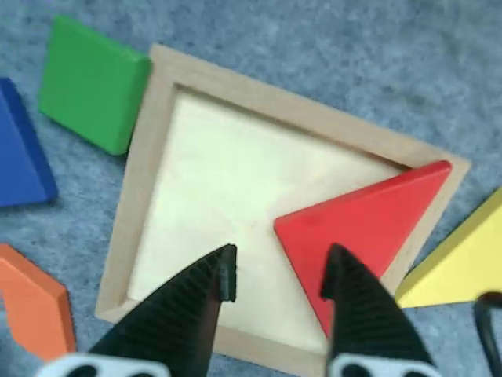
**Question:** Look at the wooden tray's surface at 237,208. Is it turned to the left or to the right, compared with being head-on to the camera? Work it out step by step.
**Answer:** Normal (right, down, forward): x=-0.09, y=0.37, z=-0.93
Result: To the left.

